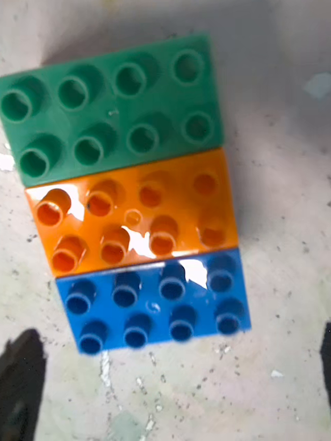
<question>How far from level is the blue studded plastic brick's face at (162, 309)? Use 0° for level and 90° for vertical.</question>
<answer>1°</answer>
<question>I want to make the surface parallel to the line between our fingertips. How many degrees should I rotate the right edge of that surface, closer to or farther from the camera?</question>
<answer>turn it farther from the camera by 1°</answer>
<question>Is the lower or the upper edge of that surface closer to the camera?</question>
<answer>the upper edge</answer>
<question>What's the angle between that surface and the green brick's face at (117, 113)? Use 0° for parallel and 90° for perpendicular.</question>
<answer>1°</answer>
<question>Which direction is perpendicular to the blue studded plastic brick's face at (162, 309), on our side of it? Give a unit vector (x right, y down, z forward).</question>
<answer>x=-0.05, y=0.48, z=-0.88</answer>
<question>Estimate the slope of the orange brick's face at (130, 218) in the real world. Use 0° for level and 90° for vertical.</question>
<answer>0°</answer>
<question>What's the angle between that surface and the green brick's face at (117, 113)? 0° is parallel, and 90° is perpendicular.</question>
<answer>1°</answer>
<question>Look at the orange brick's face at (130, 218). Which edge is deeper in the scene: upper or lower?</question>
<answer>the lower edge</answer>
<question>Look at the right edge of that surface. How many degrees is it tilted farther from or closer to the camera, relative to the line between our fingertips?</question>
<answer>closer to the camera by 2°</answer>
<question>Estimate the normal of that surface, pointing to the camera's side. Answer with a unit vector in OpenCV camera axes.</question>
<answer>x=-0.06, y=0.49, z=-0.87</answer>
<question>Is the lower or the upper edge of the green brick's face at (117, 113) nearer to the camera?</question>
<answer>the upper edge</answer>
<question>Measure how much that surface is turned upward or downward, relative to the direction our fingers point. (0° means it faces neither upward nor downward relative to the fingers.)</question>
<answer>upward by 10°</answer>
